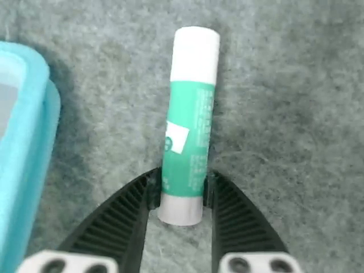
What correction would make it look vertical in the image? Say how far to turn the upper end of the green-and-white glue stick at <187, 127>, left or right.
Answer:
Turn it 6 degrees left.
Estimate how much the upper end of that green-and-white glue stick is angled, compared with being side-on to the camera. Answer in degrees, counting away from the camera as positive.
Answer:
-3
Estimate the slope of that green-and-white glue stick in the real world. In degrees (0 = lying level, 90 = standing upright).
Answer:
4 degrees.
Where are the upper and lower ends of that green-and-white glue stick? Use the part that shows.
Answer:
<198, 26> and <176, 225>
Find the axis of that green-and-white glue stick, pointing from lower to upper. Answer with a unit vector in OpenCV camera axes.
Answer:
x=0.11, y=-0.99, z=-0.09
